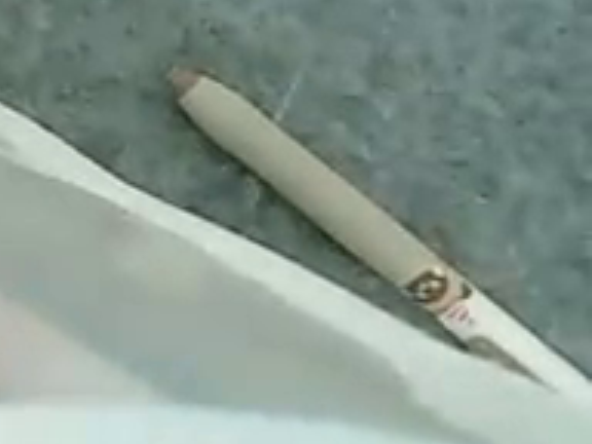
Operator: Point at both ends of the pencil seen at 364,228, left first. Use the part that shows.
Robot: 171,75 and 579,402
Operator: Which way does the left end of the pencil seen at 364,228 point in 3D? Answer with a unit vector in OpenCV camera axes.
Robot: x=-0.71, y=-0.64, z=-0.30
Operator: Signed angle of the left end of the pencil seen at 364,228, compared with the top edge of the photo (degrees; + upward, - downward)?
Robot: 39
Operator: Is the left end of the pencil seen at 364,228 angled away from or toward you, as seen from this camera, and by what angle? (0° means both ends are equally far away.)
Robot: 20 deg toward
